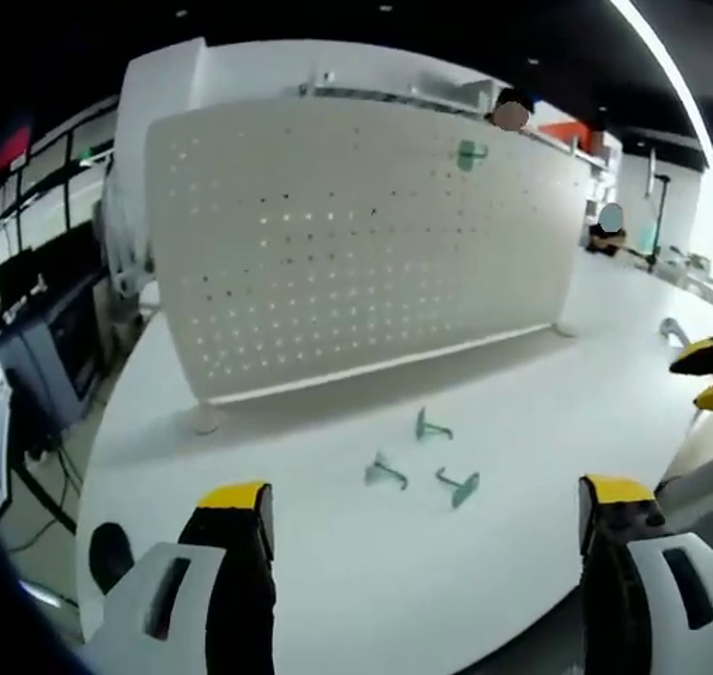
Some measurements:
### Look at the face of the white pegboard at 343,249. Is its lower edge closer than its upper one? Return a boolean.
False

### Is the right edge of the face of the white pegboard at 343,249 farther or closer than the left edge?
Farther

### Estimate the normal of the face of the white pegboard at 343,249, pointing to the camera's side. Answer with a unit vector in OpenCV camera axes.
[0.31, 0.46, -0.83]

